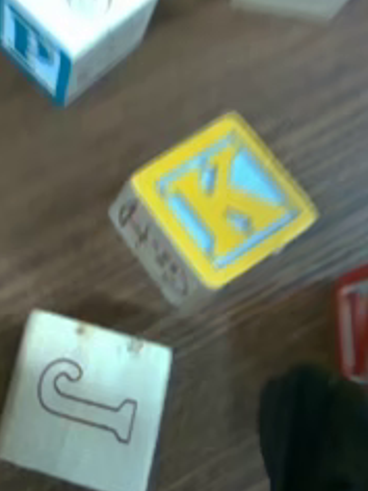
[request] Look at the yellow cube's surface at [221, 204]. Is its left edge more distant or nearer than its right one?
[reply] nearer
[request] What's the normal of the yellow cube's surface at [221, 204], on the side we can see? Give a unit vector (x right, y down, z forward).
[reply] [0.23, -0.18, -0.96]
